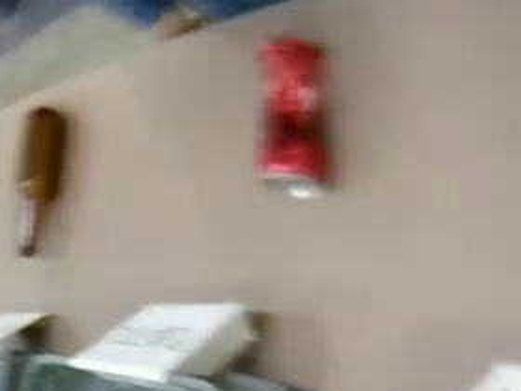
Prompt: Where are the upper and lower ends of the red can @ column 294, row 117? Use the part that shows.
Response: column 290, row 38 and column 294, row 196

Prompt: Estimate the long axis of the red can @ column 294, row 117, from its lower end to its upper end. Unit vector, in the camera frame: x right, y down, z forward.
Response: [0.06, -0.93, 0.37]

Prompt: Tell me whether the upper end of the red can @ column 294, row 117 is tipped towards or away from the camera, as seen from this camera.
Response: away

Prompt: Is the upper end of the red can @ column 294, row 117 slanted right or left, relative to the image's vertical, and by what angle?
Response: 2 degrees left

